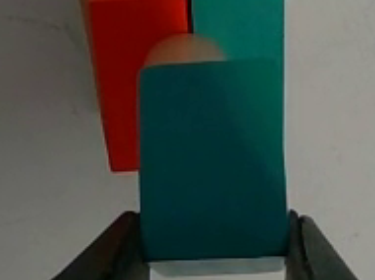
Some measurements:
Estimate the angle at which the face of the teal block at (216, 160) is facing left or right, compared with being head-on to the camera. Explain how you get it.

Normal (right, down, forward): x=-0.07, y=-0.15, z=-0.99
Result: Left by 2°

